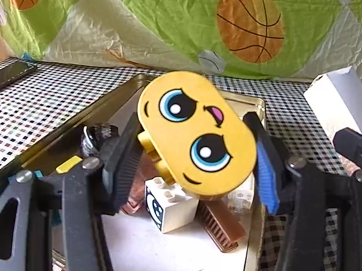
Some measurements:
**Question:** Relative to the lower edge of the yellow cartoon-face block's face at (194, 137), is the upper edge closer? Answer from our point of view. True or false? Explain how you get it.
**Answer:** Normal (right, down, forward): (-0.04, -0.33, -0.94)
Result: False

